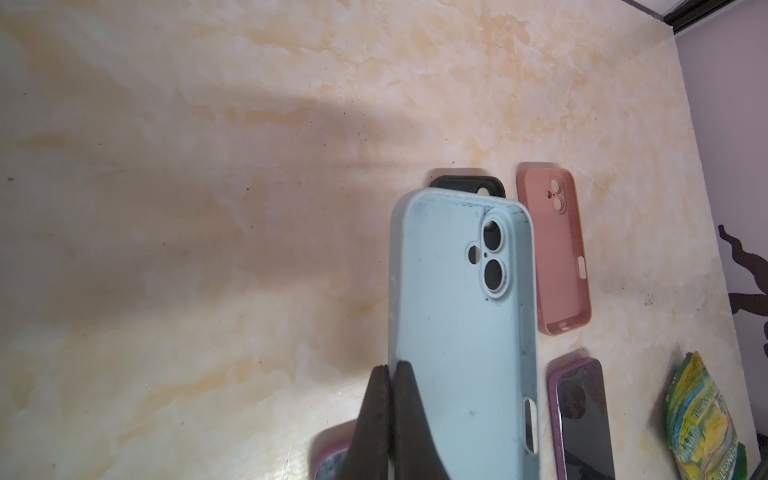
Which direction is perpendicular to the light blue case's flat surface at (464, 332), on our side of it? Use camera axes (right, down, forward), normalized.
x=0.45, y=-0.05, z=-0.89

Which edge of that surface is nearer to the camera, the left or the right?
left

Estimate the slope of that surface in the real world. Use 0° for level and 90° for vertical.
3°

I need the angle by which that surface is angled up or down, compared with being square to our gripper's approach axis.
32° up

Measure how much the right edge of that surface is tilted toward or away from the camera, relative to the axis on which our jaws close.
27° away

